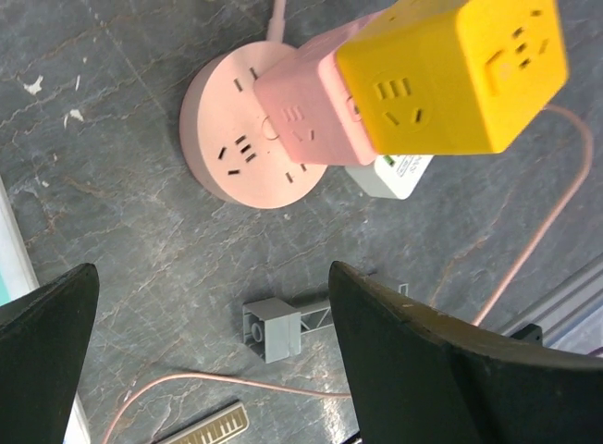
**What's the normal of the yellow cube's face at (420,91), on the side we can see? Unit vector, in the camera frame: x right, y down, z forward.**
[-0.64, 0.63, -0.44]

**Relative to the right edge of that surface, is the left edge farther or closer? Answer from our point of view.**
Farther.

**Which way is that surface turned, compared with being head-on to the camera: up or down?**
Down.

